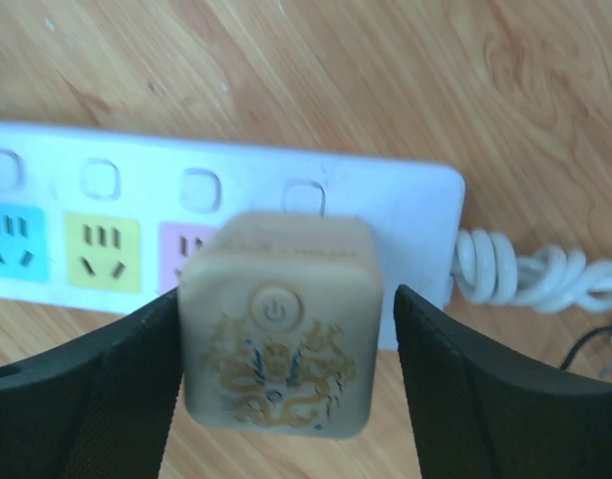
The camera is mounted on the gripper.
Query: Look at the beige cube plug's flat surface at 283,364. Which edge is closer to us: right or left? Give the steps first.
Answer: Normal (right, down, forward): x=-0.09, y=0.27, z=-0.96
Result: The right edge
